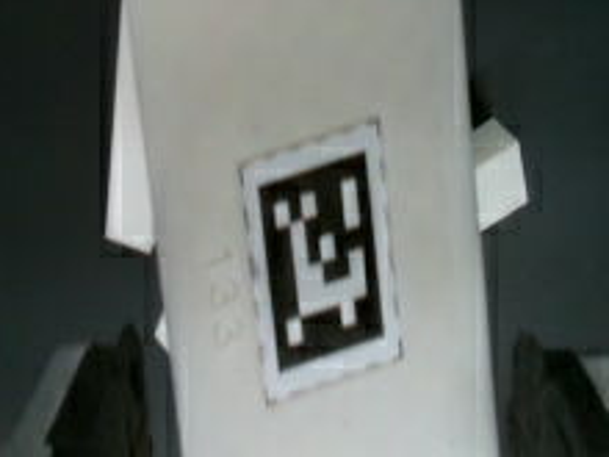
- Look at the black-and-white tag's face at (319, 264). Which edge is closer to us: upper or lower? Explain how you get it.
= Normal (right, down, forward): x=0.05, y=0.19, z=-0.98
Result: Upper
